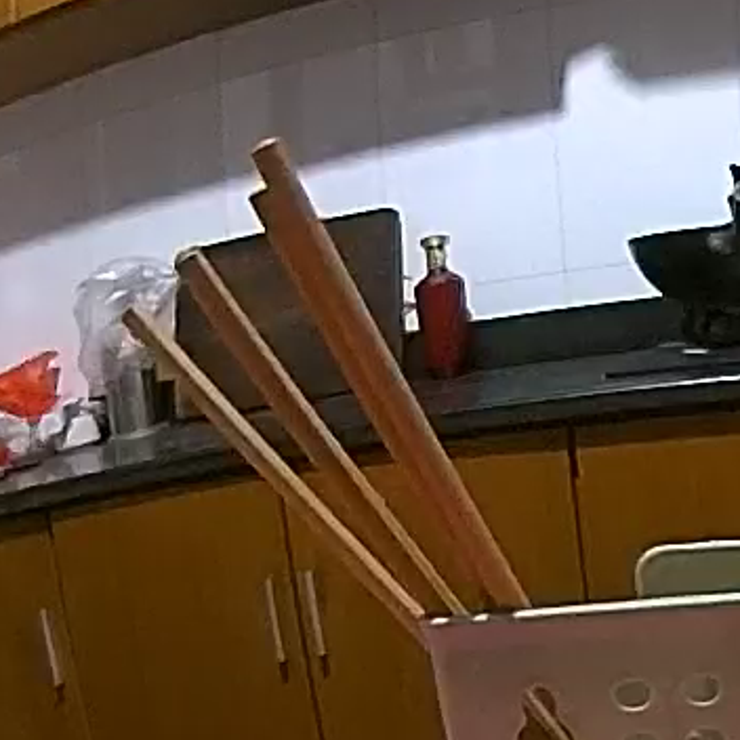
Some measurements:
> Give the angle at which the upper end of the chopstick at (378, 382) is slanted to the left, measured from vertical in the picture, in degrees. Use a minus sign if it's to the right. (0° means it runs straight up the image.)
29
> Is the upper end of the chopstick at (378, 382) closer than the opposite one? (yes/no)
yes
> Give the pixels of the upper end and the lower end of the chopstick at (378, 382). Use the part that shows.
(251, 148) and (514, 614)
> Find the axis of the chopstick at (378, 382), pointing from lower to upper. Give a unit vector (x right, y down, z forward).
(-0.50, -0.84, -0.21)
